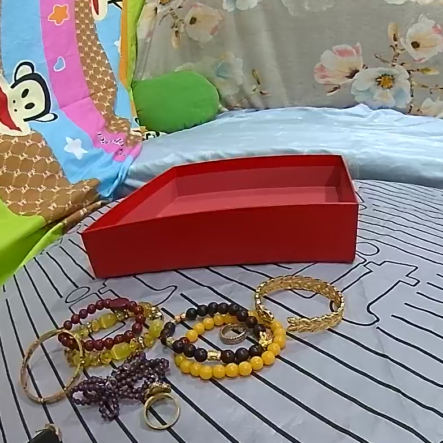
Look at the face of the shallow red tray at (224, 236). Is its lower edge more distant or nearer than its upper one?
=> more distant
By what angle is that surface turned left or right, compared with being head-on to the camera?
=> left by 14 degrees
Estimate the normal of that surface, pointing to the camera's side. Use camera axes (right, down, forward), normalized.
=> [-0.23, 0.39, -0.89]
